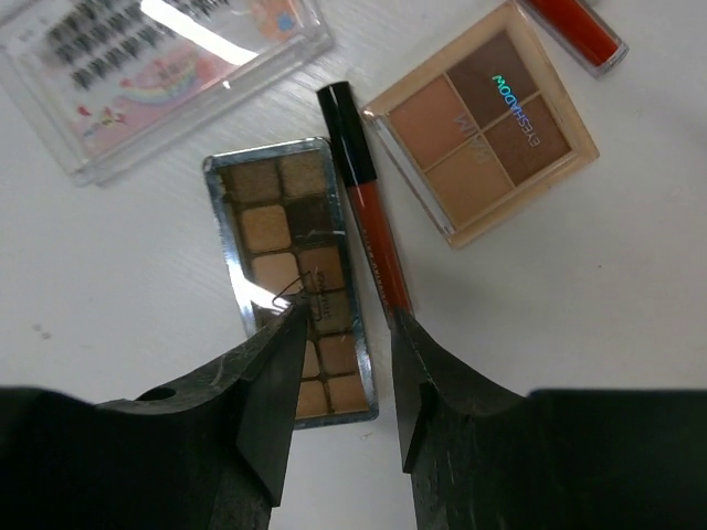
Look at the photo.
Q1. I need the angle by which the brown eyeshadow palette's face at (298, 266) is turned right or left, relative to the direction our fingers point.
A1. 2° left

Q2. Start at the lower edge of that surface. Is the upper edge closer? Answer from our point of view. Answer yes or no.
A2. yes

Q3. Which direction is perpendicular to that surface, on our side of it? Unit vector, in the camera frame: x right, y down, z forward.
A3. (-0.05, 0.30, -0.95)

